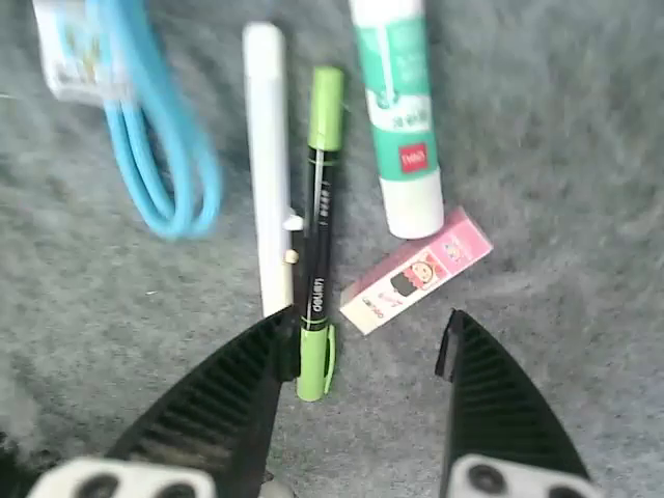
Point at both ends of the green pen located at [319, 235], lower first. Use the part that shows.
[311, 401] and [328, 66]
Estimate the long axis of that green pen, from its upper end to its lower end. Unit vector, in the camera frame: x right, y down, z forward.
(-0.06, 0.89, 0.44)
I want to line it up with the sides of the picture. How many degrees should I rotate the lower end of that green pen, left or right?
turn it right by 3 deg
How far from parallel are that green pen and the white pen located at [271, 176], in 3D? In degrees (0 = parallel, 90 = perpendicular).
5 deg
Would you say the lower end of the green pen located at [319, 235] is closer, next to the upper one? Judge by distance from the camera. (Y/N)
N
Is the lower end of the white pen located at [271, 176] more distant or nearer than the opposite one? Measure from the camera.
more distant
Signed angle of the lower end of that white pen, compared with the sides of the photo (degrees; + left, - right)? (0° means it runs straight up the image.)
-5
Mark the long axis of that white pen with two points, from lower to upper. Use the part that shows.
[282, 314] and [258, 22]
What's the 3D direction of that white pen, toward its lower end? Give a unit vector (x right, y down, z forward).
(0.02, 0.90, 0.43)
